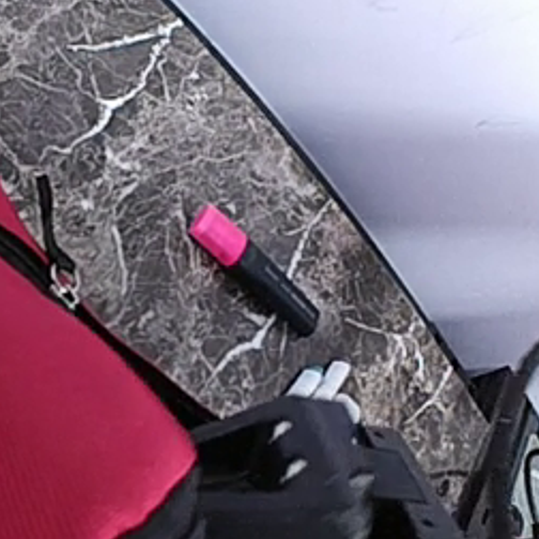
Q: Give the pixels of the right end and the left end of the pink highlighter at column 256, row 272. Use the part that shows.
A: column 316, row 329 and column 195, row 217
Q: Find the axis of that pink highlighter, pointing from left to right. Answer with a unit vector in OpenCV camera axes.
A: x=0.68, y=0.62, z=0.39
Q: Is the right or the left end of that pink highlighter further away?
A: The right end
